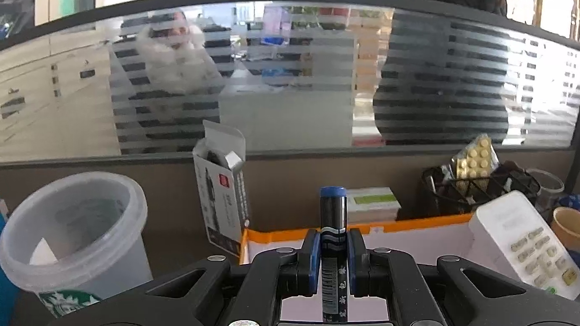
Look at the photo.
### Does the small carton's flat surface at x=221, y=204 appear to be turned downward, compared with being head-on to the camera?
Yes

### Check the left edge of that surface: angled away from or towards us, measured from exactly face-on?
Away

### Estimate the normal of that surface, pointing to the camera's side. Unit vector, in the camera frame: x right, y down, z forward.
[-0.56, 0.40, -0.73]

